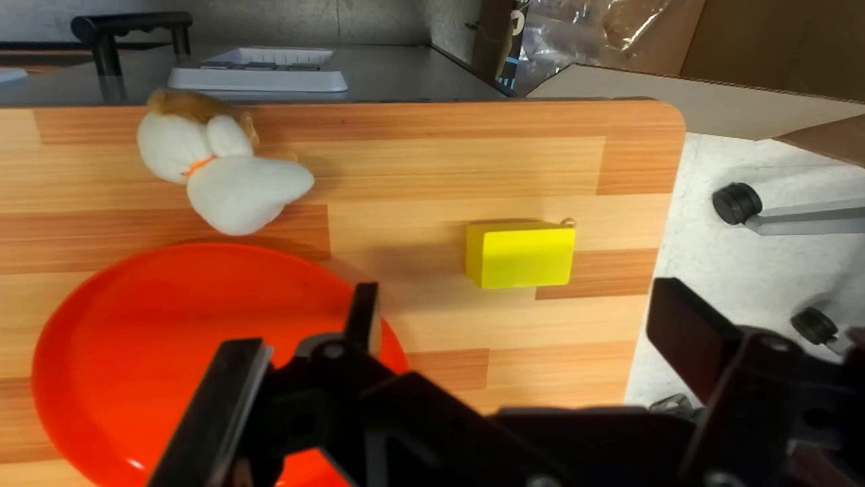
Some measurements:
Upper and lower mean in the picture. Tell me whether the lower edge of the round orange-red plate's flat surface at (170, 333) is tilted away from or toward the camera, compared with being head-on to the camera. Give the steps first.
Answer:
Normal (right, down, forward): (0.11, 0.46, -0.88)
Result: away
